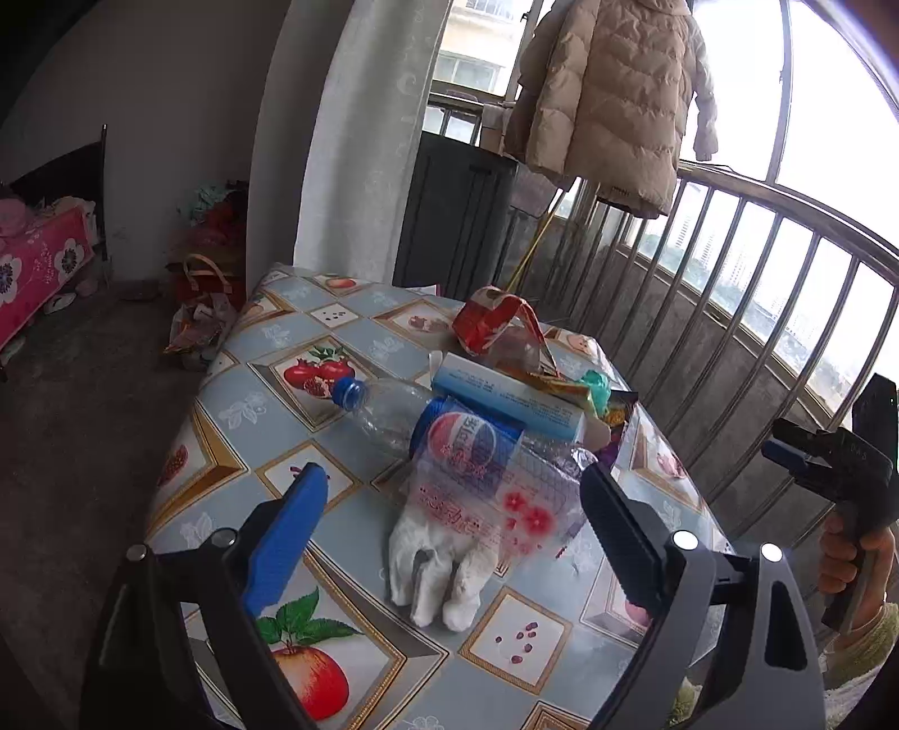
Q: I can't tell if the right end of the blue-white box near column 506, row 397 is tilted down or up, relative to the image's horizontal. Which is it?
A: Down
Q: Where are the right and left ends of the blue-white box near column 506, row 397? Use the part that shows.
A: column 582, row 433 and column 429, row 361
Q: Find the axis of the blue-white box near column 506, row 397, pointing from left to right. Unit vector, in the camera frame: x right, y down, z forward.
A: [0.89, 0.41, -0.21]
